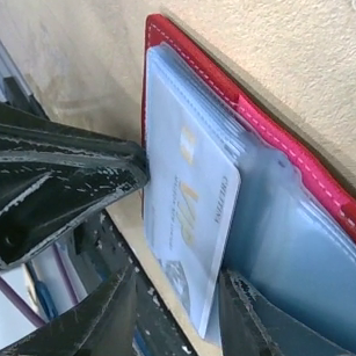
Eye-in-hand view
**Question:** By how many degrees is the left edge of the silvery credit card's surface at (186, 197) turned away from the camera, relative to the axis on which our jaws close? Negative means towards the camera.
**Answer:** 64

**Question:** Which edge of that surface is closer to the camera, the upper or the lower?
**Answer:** upper

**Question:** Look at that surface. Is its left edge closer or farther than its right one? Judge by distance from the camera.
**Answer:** farther

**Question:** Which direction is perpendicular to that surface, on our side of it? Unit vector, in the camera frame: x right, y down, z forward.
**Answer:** (-0.90, 0.24, -0.37)

